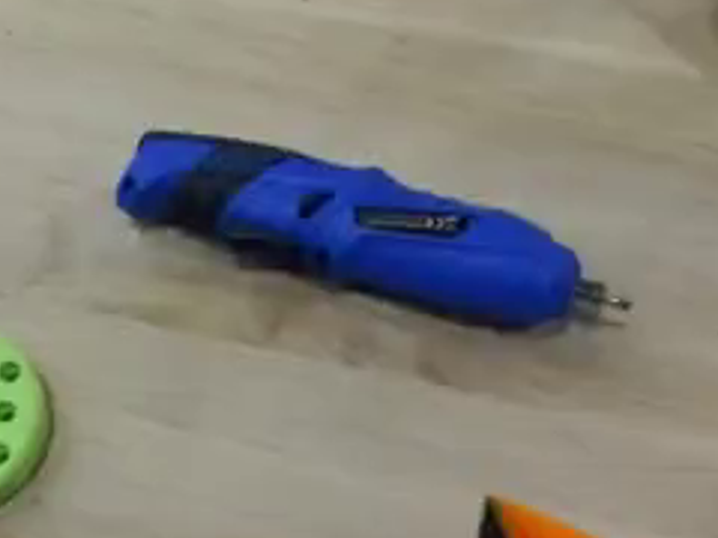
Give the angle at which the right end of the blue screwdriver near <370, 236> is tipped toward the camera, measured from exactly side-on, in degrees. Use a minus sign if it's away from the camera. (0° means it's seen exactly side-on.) 8
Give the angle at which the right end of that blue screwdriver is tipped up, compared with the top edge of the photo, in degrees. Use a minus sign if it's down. -17
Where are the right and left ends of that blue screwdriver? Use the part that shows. <627, 315> and <125, 162>
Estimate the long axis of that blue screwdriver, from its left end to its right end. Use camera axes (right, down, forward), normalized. x=0.94, y=0.31, z=-0.13
